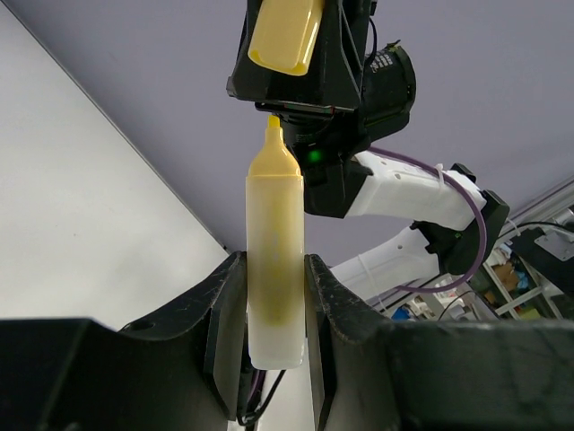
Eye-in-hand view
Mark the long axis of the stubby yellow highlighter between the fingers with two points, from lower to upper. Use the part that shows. (277, 369) and (272, 116)
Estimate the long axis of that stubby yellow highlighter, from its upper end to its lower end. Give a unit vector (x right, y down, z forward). [0.02, 1.00, 0.06]
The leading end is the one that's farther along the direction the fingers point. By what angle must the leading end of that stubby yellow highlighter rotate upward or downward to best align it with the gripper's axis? Turn it down by 43°.
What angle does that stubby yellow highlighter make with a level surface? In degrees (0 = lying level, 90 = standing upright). 35°.
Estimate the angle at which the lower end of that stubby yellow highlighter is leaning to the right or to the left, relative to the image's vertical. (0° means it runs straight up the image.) Right by 1°.
